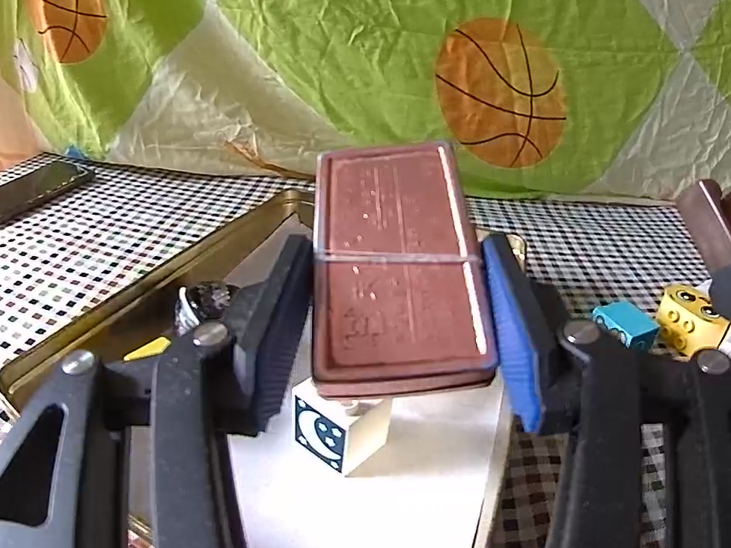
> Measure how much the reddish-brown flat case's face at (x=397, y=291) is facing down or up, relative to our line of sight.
25° up.
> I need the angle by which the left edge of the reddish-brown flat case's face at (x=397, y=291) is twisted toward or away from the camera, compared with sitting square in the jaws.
3° away from the camera.
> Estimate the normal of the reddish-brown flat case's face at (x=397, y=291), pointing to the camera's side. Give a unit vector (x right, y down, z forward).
x=-0.08, y=-0.46, z=-0.88
